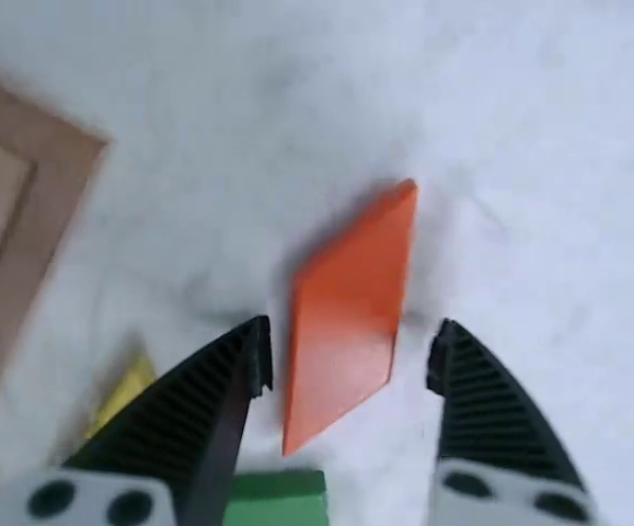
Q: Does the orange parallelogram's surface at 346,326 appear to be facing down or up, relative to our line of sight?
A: down
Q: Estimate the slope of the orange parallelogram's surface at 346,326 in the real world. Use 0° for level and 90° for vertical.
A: 7 degrees
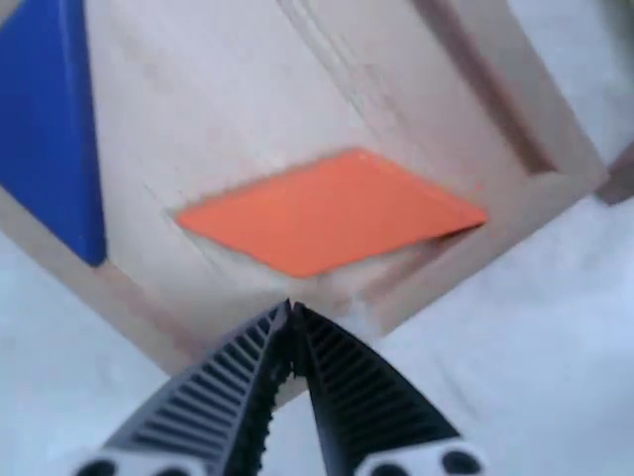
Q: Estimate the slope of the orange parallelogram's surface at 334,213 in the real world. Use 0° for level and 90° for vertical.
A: 0 degrees
